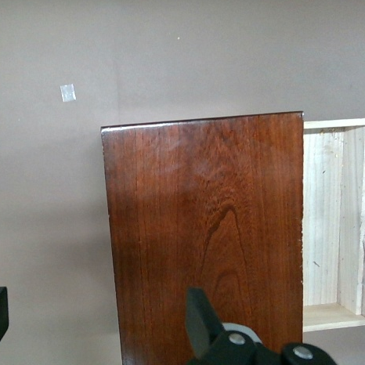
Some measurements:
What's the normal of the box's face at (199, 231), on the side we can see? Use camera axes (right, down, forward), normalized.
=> (0.25, 0.14, -0.96)
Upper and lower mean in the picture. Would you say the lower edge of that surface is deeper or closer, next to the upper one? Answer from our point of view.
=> deeper
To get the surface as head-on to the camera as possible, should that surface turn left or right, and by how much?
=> turn it left by 18 deg
